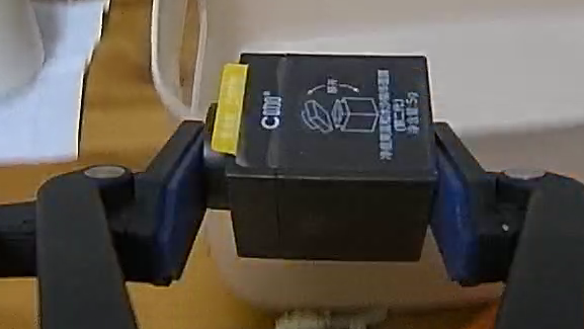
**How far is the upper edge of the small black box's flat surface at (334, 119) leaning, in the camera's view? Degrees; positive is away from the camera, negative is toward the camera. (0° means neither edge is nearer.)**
40

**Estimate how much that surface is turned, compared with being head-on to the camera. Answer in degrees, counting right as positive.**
0

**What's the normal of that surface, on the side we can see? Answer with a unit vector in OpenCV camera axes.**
x=-0.04, y=-0.60, z=-0.80

